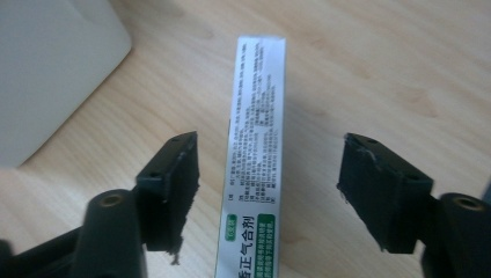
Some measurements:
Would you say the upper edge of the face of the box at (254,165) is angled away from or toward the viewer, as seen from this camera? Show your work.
Normal (right, down, forward): [-0.02, -0.27, -0.96]
Result: Away

